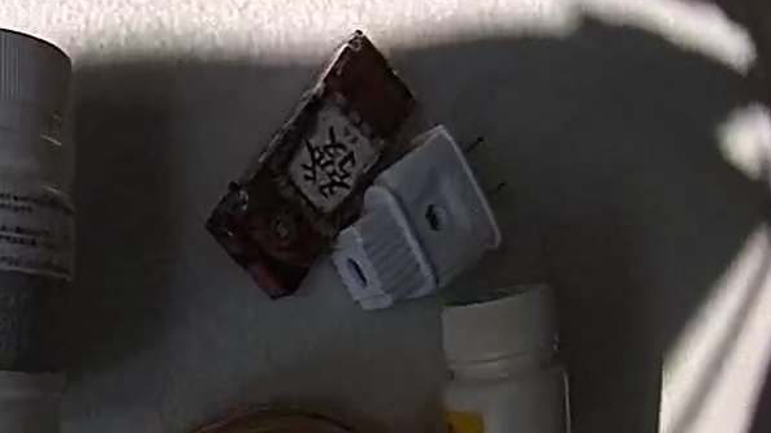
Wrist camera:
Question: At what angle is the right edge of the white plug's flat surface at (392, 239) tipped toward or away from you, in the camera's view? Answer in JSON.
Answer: {"direction": "away", "degrees": 35}

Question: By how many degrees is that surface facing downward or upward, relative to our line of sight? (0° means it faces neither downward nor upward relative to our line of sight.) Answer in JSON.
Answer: {"direction": "up", "degrees": 8}

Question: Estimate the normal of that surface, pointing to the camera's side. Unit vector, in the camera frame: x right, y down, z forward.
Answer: (0.56, -0.14, -0.82)

